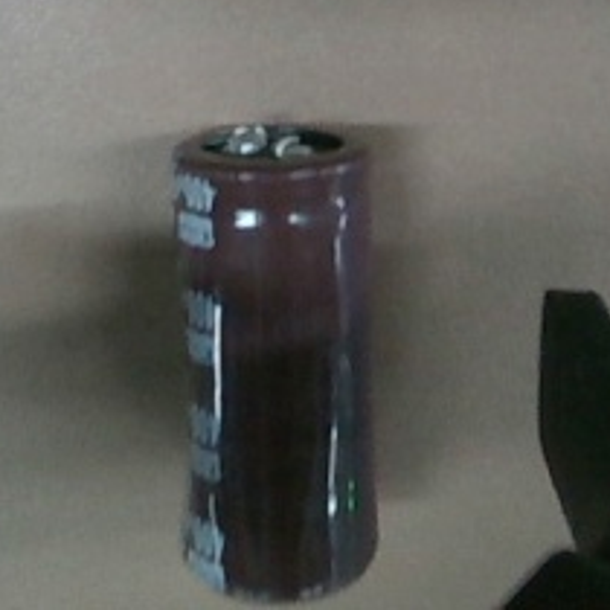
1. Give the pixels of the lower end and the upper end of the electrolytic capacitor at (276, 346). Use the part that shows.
(287, 598) and (266, 125)
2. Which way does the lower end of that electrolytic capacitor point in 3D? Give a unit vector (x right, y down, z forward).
[0.04, 0.93, 0.36]
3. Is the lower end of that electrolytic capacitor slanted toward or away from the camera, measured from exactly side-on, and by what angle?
Away by 24 degrees
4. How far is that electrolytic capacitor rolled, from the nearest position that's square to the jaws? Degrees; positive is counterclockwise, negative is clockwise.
1
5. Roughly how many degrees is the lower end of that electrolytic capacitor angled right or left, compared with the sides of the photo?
Right by 2 degrees
